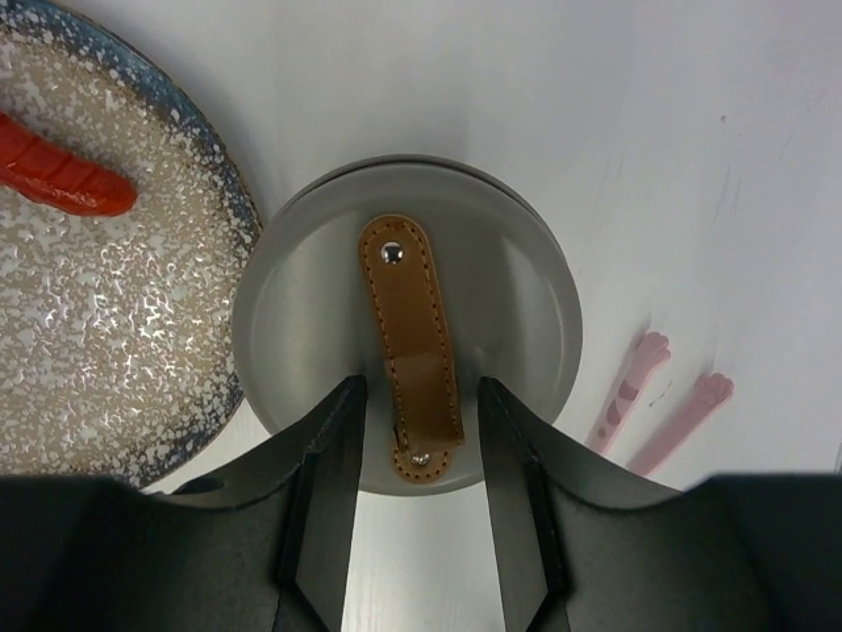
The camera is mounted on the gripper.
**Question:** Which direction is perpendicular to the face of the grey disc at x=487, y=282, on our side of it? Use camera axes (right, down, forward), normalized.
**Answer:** x=0.11, y=0.28, z=-0.95

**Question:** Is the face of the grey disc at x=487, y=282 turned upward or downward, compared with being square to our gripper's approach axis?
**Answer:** Upward.

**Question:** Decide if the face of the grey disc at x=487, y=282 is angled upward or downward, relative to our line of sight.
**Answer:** Downward.

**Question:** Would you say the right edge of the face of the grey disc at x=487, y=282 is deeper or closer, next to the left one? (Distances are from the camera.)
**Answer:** Deeper.

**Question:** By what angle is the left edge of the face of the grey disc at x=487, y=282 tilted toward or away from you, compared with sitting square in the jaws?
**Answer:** Toward me by 7 degrees.

